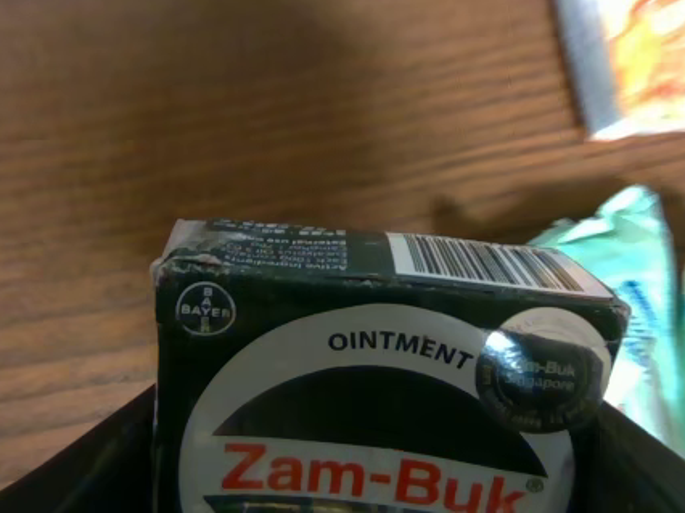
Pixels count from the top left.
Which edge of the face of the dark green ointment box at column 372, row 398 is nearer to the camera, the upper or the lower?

upper

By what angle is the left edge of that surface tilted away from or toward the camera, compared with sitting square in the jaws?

toward by 3°

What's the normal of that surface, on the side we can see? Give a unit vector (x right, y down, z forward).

(0.03, 0.25, -0.97)

